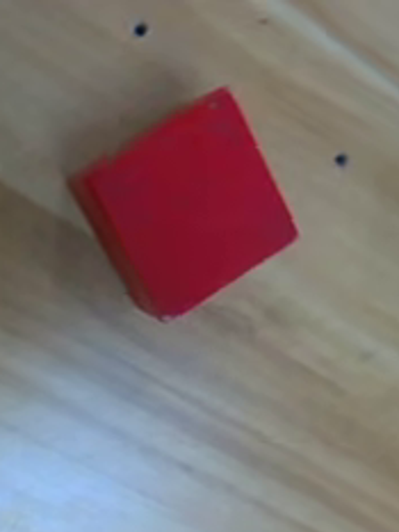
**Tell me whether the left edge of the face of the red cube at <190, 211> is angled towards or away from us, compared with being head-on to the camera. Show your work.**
Normal (right, down, forward): [0.24, 0.06, -0.97]
Result: towards

